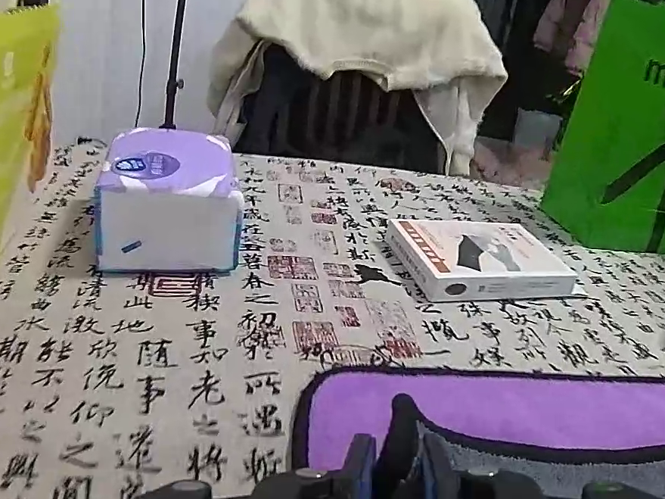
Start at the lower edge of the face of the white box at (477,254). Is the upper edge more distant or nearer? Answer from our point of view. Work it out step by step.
Normal (right, down, forward): [0.13, -0.88, -0.45]
Result: More distant.
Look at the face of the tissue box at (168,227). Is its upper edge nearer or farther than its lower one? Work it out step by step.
Normal (right, down, forward): [0.24, 0.46, -0.85]
Result: Nearer.
